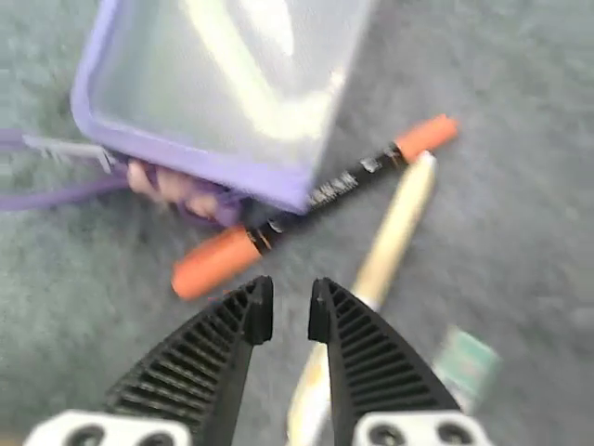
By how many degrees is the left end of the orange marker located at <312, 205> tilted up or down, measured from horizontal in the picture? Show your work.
Ends: left <173, 289>; right <454, 119>
Result: 31 degrees down
